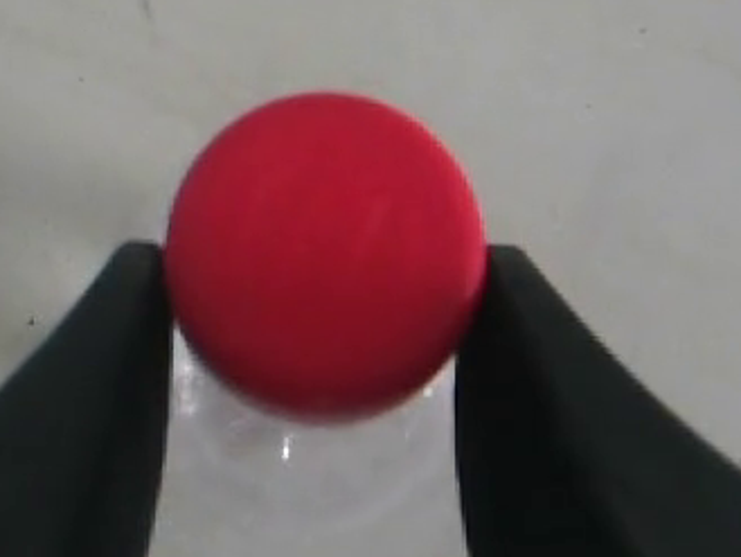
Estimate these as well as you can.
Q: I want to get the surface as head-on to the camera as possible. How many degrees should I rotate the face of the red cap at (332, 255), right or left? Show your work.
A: Normal (right, down, forward): x=0.08, y=-0.22, z=-0.97
Result: turn it left by 3 deg
